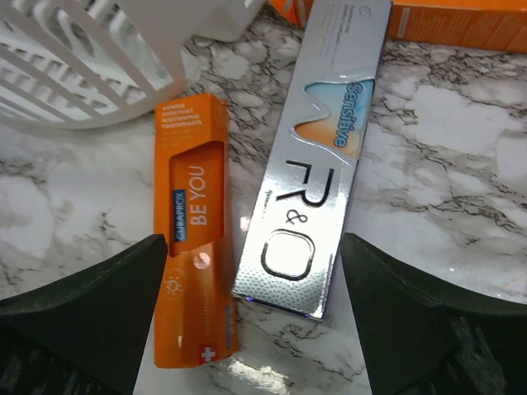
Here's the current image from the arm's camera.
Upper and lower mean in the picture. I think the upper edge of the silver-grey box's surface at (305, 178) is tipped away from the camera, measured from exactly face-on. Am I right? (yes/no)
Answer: Yes
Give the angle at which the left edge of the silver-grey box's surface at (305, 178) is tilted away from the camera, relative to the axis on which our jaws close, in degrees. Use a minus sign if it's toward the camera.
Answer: 10
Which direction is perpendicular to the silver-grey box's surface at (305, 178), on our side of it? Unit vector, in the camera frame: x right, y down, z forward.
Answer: x=-0.19, y=-0.27, z=-0.94
